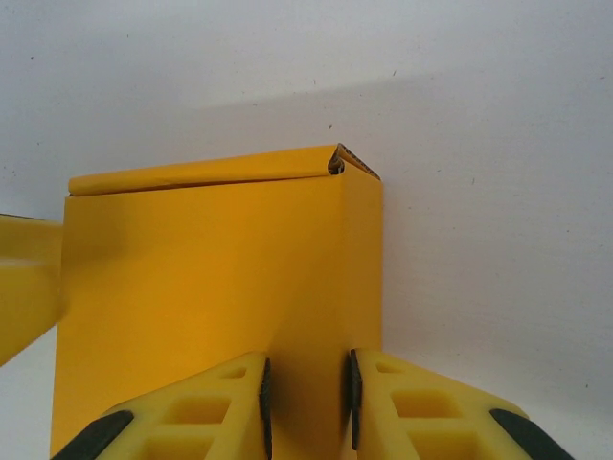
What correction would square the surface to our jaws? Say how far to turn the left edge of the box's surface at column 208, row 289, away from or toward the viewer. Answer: turn it toward the viewer by 23 degrees
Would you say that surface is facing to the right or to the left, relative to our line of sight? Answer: left
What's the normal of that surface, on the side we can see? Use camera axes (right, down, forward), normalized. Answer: [-0.41, -0.07, -0.91]
